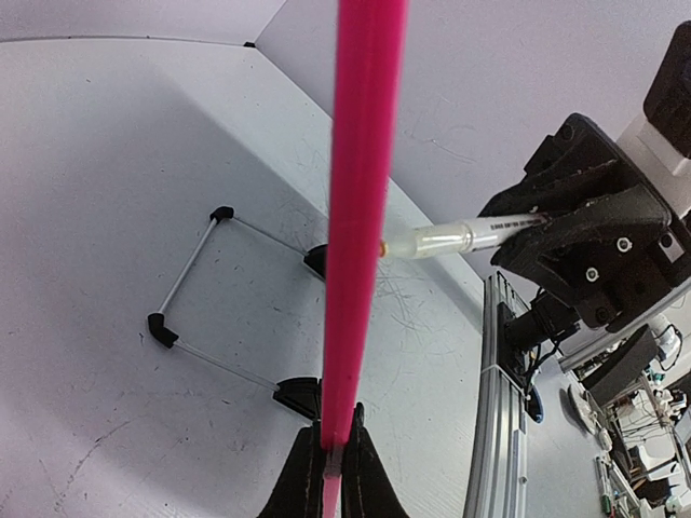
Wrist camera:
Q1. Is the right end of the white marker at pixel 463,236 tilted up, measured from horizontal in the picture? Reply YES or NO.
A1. YES

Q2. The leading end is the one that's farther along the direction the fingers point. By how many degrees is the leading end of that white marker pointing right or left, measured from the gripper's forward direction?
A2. 68 degrees right

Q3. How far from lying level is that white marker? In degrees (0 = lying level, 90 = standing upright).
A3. 30 degrees

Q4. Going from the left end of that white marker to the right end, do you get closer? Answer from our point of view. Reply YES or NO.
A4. NO

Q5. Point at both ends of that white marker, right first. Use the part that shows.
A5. 546,218 and 380,253

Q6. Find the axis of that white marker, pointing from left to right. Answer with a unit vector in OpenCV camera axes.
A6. [0.92, -0.18, 0.35]

